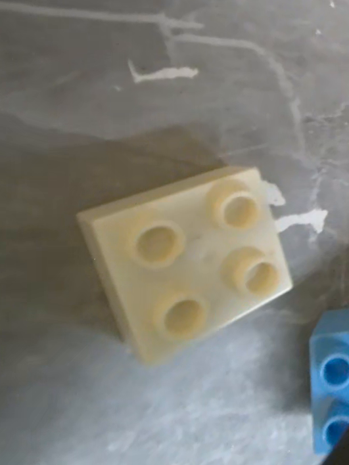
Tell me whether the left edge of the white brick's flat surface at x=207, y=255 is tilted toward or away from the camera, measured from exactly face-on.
toward
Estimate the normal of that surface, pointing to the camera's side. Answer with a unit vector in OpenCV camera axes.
(0.19, 0.09, -0.98)
